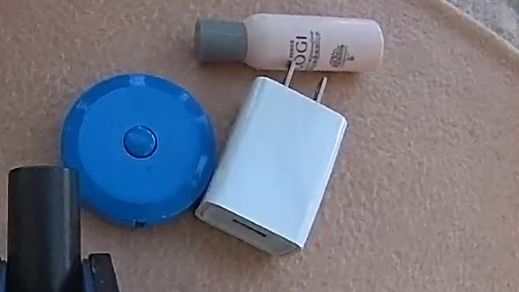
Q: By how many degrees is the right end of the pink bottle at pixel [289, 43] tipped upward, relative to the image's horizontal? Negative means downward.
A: -2
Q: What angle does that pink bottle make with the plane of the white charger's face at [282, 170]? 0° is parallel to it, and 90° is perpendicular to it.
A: 6 degrees.
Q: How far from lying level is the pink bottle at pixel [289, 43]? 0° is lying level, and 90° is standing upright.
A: 6 degrees.
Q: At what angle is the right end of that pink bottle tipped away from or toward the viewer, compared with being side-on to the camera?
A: 16 degrees away.
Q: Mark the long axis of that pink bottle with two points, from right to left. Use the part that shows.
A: [383, 47] and [194, 41]
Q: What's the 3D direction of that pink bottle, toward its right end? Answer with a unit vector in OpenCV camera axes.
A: [0.98, 0.01, 0.22]
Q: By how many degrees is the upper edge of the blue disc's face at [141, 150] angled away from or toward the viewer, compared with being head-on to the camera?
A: 19 degrees away.
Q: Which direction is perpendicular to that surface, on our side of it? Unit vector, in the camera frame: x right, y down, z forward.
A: [0.30, -0.33, -0.90]
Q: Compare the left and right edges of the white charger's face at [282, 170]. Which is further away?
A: Right.
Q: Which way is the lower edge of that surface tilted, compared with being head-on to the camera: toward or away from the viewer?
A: Toward.
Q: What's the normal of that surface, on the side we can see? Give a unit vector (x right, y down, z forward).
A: [0.31, -0.31, -0.90]
